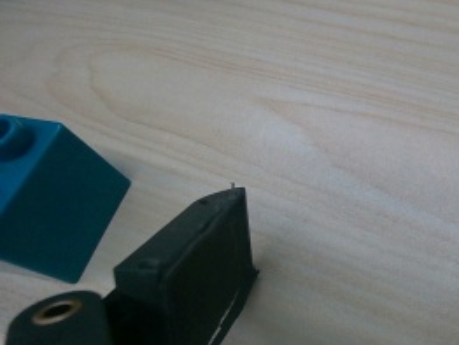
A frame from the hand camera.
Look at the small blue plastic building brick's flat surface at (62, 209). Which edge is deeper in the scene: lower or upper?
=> lower
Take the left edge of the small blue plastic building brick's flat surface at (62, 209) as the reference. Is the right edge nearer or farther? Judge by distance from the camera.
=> farther
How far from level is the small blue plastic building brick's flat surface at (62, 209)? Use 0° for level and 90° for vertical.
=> 88 deg
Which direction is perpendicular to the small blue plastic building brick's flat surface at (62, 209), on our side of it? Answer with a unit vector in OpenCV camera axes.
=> [0.90, 0.16, -0.41]
